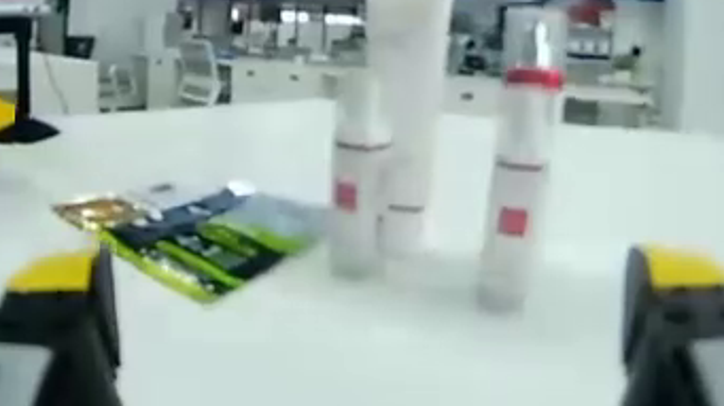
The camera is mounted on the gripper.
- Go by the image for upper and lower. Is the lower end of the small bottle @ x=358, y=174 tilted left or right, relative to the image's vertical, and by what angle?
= Left by 5°.
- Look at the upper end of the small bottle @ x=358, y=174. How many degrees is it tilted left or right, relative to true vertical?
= Right by 1°.
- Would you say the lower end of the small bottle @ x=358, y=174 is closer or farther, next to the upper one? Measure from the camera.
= Farther.
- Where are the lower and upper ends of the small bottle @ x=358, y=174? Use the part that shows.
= x=349, y=277 and x=367, y=71
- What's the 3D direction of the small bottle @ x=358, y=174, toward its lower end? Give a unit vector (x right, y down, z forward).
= x=-0.08, y=0.95, z=0.30
